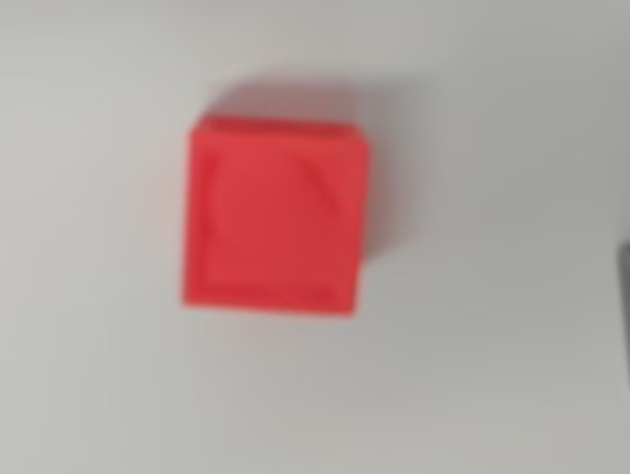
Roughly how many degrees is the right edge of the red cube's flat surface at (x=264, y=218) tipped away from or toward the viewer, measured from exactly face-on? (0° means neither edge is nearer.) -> 0°
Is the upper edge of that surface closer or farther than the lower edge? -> closer
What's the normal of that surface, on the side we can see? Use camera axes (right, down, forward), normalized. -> (0.04, 0.17, -0.98)
